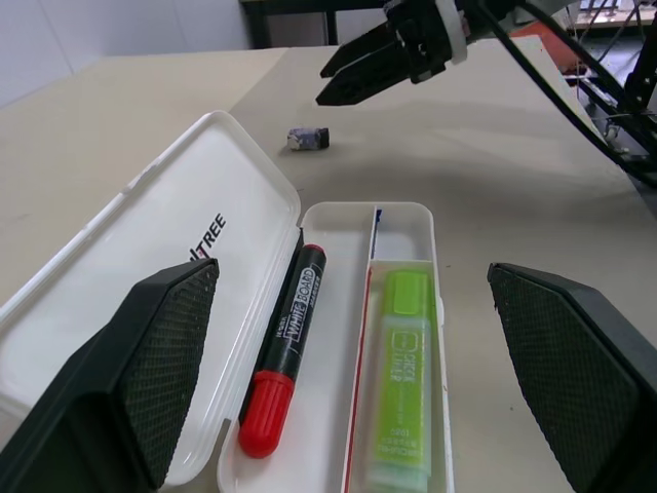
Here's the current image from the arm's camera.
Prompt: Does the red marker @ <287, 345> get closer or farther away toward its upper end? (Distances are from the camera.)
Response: Farther away

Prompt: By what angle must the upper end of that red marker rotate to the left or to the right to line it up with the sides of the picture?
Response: Turn it to the left by 17 deg

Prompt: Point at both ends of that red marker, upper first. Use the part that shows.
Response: <317, 246> and <252, 457>

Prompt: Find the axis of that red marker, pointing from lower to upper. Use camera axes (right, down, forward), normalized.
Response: [0.18, -0.65, 0.74]

